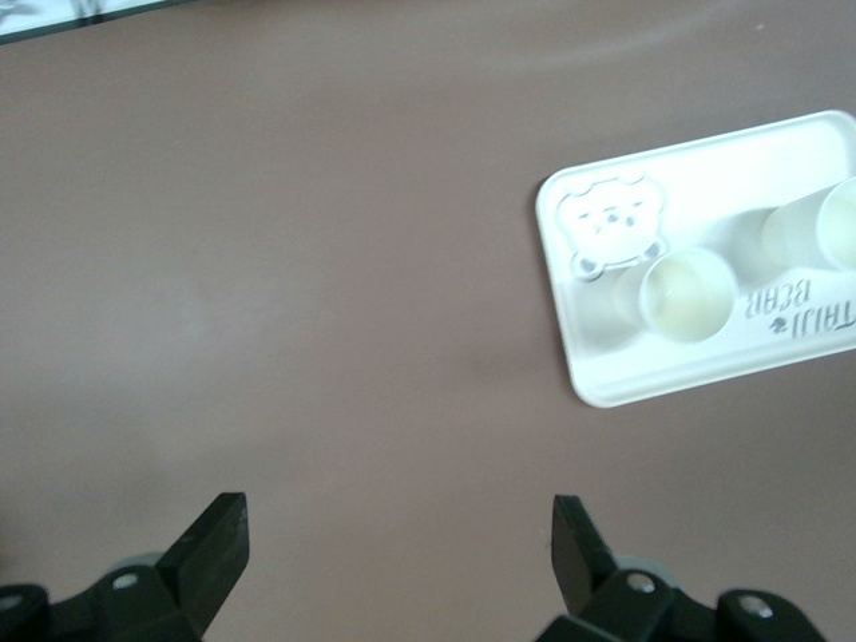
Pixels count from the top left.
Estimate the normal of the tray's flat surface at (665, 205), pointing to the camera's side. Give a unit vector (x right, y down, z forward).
[0.04, 0.06, -1.00]

